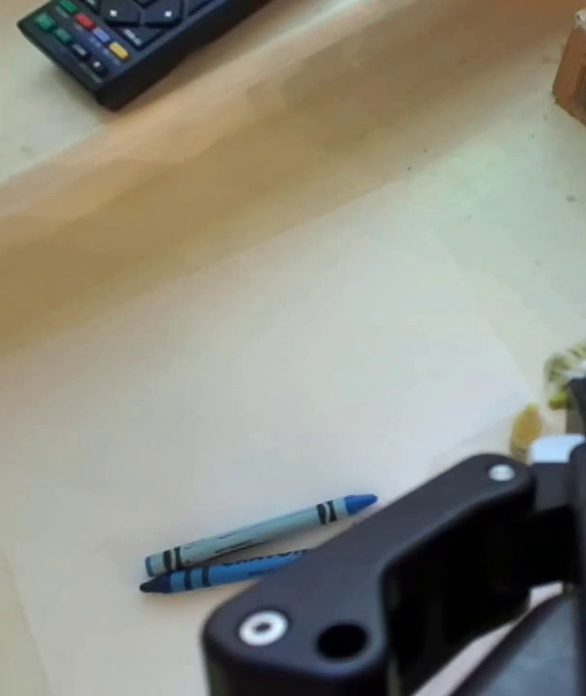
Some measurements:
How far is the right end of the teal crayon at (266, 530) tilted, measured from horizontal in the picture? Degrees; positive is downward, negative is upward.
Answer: -17
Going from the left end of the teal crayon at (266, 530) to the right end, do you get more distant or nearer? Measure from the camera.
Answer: nearer
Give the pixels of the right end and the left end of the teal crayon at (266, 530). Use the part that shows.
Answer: (376, 497) and (145, 568)
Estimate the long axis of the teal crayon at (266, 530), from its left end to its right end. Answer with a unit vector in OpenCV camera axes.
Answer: (0.96, -0.27, -0.09)
